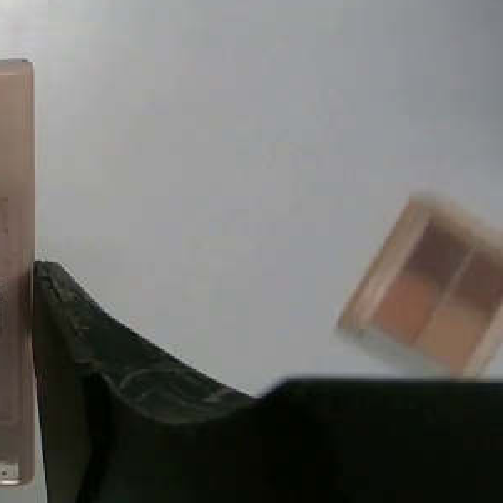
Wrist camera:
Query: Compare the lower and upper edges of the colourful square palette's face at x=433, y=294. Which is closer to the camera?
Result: Upper
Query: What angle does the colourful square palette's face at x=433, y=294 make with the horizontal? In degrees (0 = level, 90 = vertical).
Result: 1 deg
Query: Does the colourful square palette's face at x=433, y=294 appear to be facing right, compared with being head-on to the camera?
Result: Yep
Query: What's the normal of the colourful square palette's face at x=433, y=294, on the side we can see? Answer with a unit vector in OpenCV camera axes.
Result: (0.47, 0.19, -0.86)
